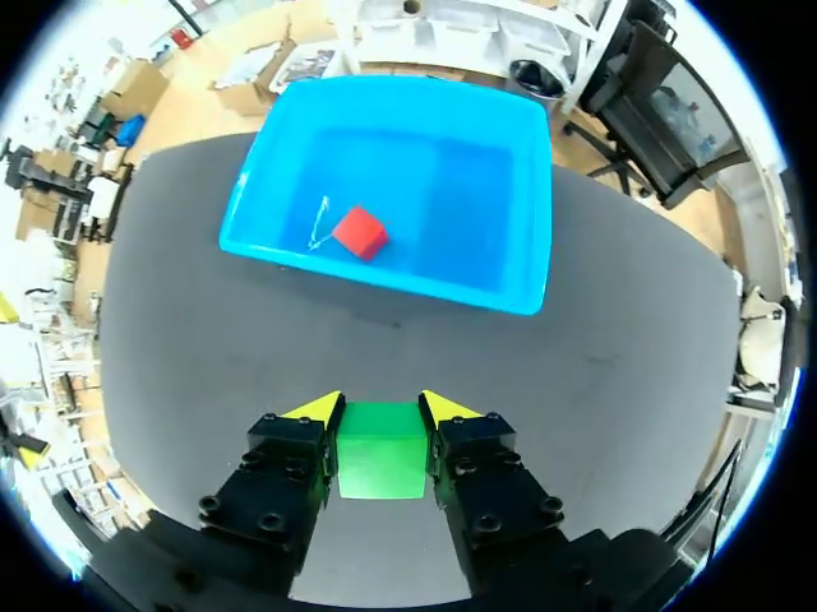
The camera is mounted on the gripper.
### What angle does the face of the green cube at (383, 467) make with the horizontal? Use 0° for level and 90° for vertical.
10°.

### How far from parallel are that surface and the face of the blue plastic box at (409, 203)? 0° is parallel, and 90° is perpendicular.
10°.

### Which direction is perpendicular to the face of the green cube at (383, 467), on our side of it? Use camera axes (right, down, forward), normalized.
(0.07, 0.04, -1.00)

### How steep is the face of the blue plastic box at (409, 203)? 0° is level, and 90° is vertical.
1°.

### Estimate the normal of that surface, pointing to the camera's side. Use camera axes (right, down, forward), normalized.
(-0.08, -0.04, -1.00)

